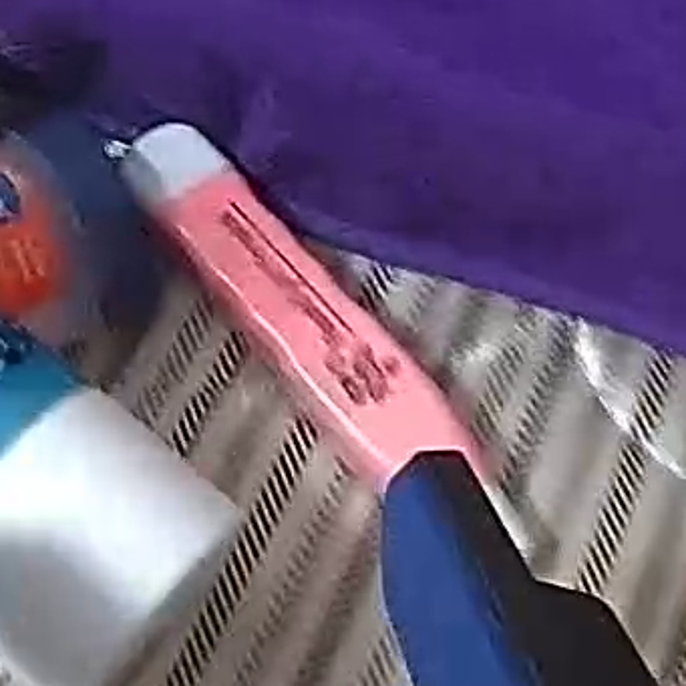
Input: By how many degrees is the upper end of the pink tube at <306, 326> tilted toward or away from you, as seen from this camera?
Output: 19° away from me.
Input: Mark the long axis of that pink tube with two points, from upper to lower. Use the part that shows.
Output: <139, 144> and <471, 508>
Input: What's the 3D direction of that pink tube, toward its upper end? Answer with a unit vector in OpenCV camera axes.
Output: x=-0.65, y=-0.70, z=0.29
